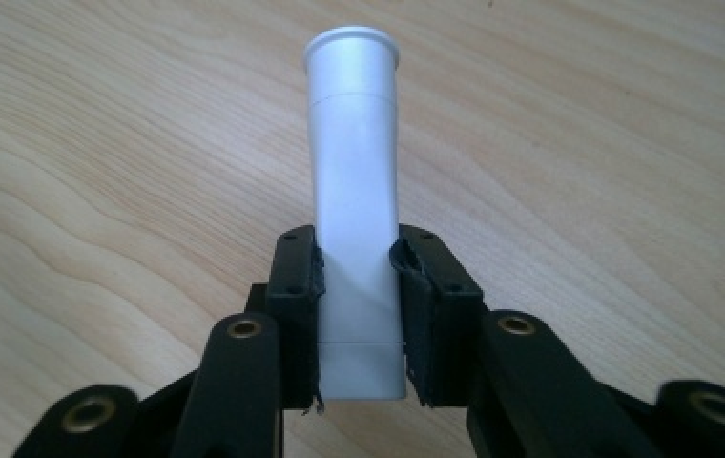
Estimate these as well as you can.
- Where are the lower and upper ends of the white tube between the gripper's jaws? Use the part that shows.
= [360, 399] and [351, 26]
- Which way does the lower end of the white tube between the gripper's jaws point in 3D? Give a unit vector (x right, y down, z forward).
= (0.03, 0.99, -0.13)
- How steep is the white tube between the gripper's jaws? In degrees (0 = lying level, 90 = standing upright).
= 14 deg.
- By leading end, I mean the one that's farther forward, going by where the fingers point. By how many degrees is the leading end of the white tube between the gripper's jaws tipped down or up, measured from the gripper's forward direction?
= 65 deg up.
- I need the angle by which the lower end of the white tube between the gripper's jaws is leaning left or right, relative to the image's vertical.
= 1 deg right.
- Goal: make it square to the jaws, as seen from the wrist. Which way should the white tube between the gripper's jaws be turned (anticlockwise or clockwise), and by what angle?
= Turn it 1 deg clockwise.
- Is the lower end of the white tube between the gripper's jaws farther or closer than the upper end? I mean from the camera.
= Closer.
